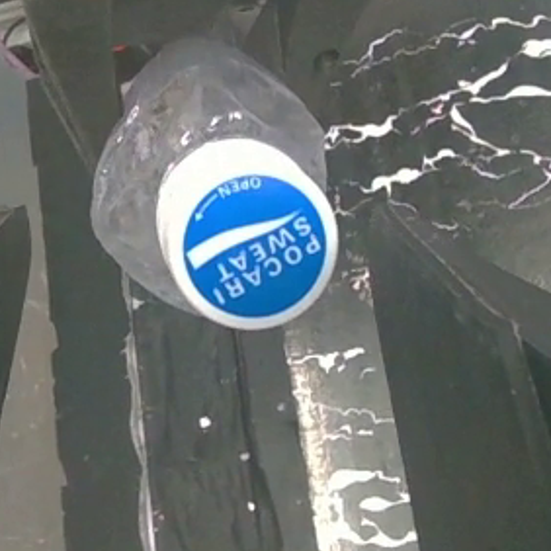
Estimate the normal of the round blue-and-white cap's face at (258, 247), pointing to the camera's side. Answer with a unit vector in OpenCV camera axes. [0.20, 0.29, -0.93]
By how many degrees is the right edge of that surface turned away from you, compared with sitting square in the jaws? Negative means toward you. 7
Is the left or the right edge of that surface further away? Right
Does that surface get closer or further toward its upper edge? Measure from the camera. Closer
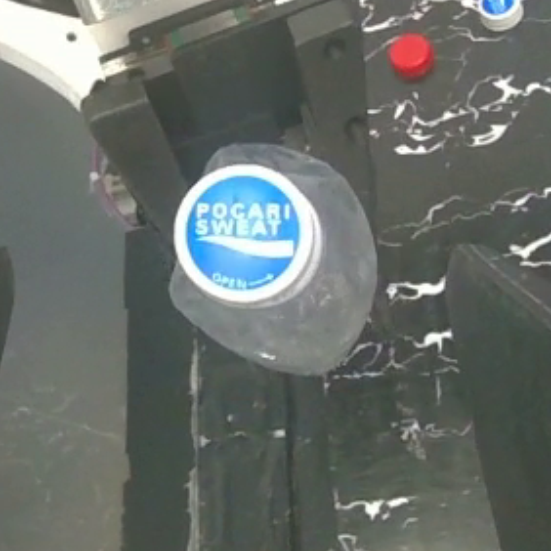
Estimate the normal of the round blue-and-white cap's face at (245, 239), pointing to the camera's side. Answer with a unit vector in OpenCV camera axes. [-0.13, 0.03, -0.99]
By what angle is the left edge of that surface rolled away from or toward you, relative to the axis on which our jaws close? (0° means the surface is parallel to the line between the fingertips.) 11° away
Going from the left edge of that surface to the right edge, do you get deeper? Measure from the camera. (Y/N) N
